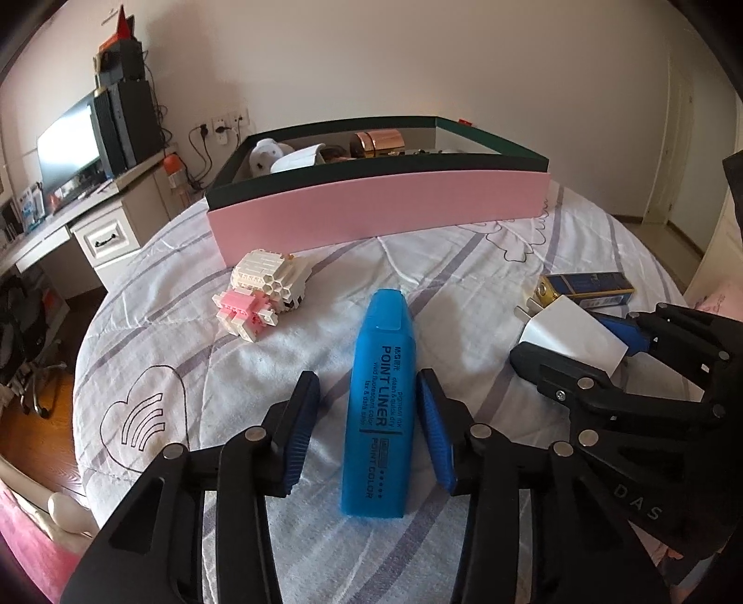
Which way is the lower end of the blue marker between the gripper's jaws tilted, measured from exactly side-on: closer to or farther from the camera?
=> closer to the camera
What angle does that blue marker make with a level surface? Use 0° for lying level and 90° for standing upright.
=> 8 deg
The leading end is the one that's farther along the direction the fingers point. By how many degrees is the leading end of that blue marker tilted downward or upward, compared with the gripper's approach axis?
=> upward by 36 deg
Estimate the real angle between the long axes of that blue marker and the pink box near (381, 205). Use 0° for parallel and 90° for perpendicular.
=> 70 deg
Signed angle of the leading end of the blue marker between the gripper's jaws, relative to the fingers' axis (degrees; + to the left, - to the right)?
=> -6
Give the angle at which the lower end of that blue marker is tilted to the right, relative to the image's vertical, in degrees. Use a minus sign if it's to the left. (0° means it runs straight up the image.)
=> -4
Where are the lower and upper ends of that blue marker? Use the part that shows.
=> (371, 516) and (387, 289)
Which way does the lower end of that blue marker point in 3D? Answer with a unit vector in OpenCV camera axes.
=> x=-0.07, y=0.77, z=-0.63
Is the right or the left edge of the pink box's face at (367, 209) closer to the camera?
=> the left edge
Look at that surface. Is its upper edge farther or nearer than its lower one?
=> nearer
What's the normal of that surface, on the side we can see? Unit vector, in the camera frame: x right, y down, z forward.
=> x=0.26, y=0.64, z=-0.72
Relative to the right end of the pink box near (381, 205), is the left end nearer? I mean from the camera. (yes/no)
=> yes
